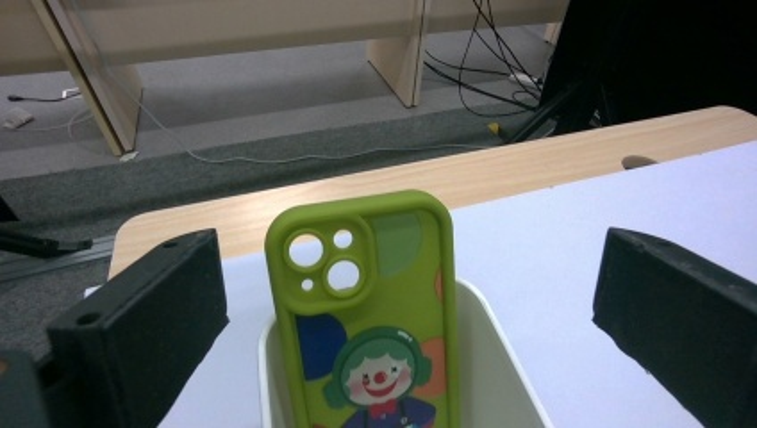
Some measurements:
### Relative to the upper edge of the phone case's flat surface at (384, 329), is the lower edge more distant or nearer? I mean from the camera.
More distant.

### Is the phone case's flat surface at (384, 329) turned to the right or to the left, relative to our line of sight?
To the right.

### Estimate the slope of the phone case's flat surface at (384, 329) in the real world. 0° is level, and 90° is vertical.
59°.

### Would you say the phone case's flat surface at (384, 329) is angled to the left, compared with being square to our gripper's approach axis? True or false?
False.

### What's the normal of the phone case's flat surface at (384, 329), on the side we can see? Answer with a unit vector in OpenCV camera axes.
x=0.27, y=0.22, z=-0.94

